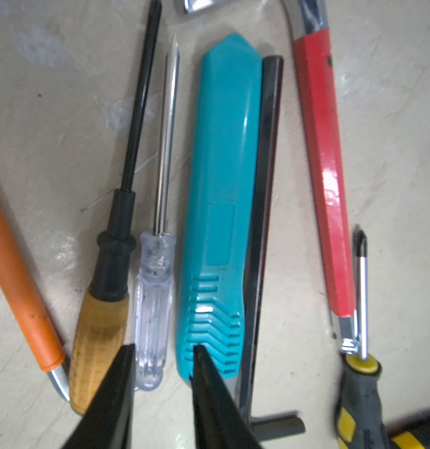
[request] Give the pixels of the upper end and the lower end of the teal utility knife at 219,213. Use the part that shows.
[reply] 234,33 and 205,384
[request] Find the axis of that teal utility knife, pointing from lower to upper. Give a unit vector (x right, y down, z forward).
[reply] x=0.08, y=-0.96, z=-0.26
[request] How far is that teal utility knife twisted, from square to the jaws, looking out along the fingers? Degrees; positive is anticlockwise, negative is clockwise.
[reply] -2
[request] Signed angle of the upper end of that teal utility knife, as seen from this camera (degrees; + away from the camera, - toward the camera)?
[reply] -18
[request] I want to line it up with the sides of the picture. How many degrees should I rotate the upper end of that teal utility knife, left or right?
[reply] turn it 5° left
